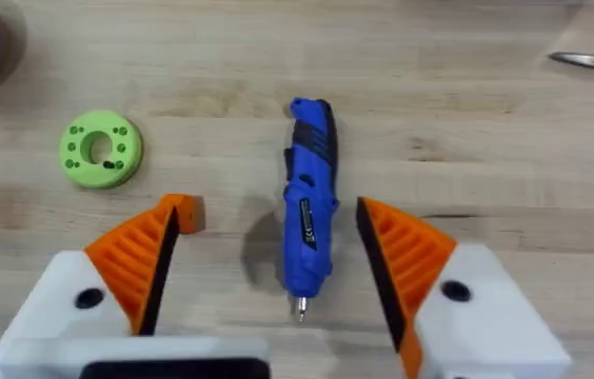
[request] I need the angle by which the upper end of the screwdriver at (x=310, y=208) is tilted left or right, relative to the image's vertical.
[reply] Right by 3°.
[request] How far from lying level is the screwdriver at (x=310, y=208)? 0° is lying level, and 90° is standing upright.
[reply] 3°.
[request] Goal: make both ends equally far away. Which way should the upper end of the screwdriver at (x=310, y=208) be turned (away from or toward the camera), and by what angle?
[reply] Turn it toward the camera by 8°.
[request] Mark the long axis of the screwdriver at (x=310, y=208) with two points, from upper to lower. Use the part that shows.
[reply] (x=316, y=98) and (x=303, y=321)
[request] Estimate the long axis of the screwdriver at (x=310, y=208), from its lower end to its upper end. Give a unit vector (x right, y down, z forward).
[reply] x=0.07, y=-0.98, z=0.17
